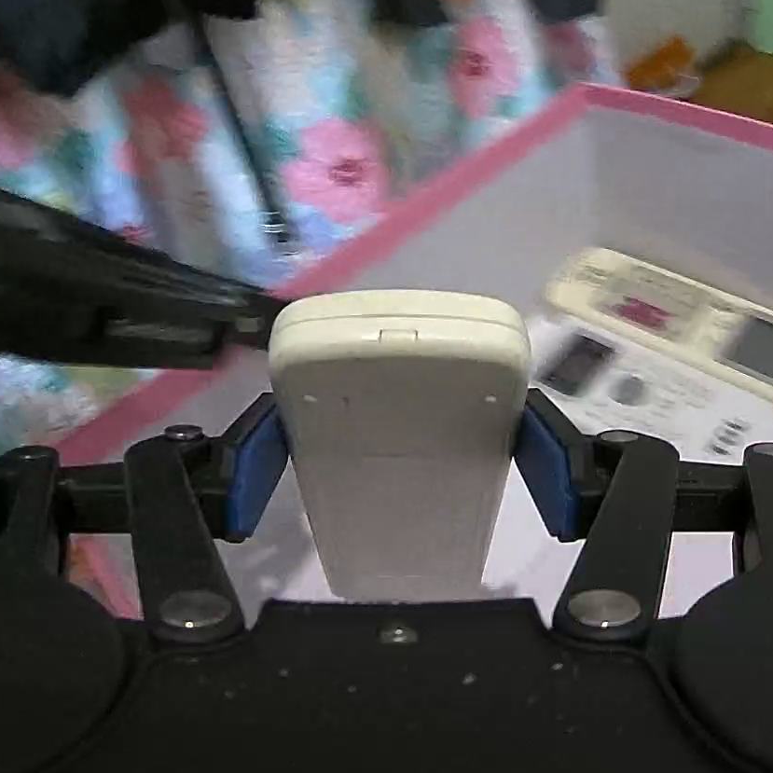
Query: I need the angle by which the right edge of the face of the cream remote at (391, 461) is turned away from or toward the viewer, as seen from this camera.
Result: 3° toward the viewer
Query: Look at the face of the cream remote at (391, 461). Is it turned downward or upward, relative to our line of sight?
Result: downward
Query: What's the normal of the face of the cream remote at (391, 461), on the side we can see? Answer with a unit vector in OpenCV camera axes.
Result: [-0.04, 0.70, -0.71]
